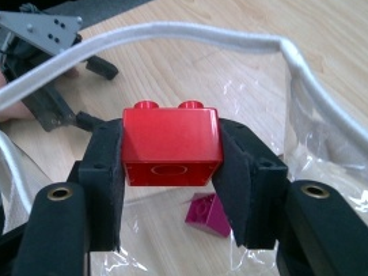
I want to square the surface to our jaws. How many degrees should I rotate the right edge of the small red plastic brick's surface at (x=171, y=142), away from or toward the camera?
Turn it away from the camera by 3°.
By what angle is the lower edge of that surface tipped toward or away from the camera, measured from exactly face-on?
Toward the camera by 24°.
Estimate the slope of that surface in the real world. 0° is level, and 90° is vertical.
7°.
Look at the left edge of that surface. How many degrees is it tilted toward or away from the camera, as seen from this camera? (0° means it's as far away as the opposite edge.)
Toward the camera by 2°.
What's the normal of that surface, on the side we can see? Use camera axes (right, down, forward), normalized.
(0.07, -0.42, -0.91)
